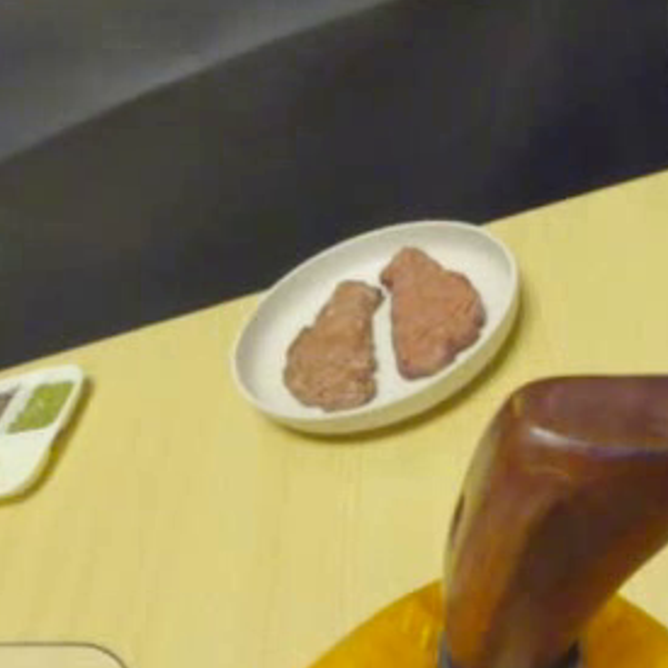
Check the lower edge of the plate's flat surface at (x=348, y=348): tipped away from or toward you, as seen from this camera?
Toward.
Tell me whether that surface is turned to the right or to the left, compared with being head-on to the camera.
Left.
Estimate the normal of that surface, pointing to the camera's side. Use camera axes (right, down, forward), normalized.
(-0.46, -0.69, -0.55)
